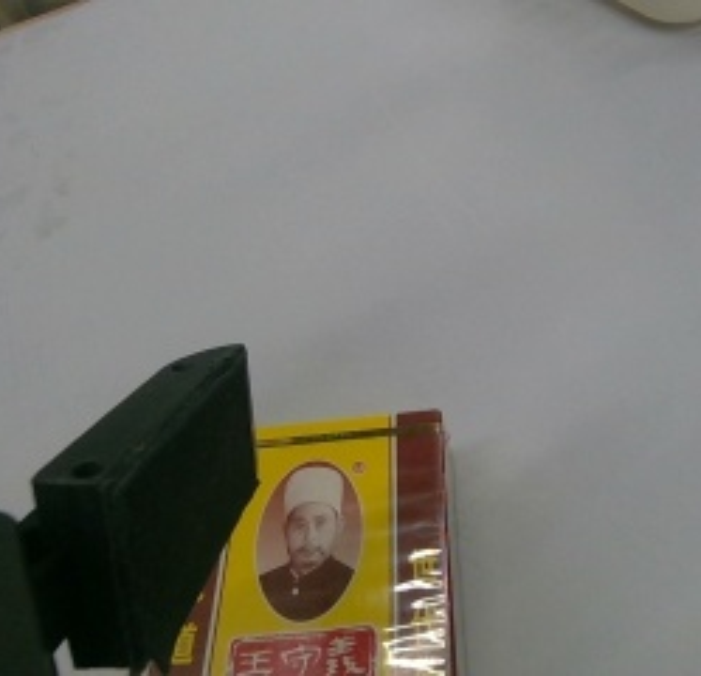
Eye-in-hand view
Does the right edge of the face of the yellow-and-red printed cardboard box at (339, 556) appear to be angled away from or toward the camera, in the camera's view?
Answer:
toward the camera
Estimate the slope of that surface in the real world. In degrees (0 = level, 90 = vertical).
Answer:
0 degrees
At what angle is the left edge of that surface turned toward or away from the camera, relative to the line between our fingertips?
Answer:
away from the camera by 6 degrees
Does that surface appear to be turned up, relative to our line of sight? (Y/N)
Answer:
Y
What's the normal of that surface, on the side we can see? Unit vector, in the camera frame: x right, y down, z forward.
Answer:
(-0.23, -0.58, -0.78)
